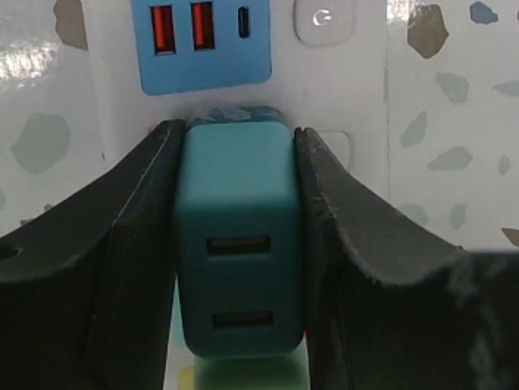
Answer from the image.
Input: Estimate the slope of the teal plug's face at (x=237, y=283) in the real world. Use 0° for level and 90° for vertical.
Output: 8°
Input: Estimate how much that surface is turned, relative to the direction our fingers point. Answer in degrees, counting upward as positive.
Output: 35
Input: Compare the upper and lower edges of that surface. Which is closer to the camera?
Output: The upper edge
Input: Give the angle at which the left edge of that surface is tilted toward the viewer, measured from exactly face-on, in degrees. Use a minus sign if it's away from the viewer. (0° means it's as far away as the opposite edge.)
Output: 4
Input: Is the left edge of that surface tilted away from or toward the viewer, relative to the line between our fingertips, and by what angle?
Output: 5° toward the viewer
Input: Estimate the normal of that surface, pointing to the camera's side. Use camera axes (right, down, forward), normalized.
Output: x=0.09, y=0.46, z=-0.88
